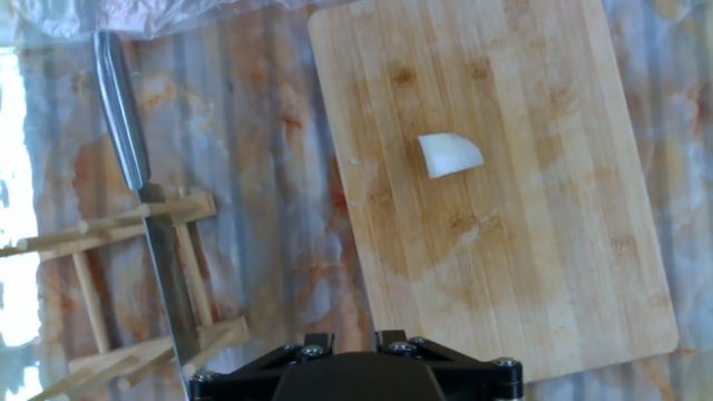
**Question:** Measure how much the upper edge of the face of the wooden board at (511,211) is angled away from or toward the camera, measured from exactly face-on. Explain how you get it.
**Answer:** Normal (right, down, forward): (-0.06, -0.01, -1.00)
Result: 0°

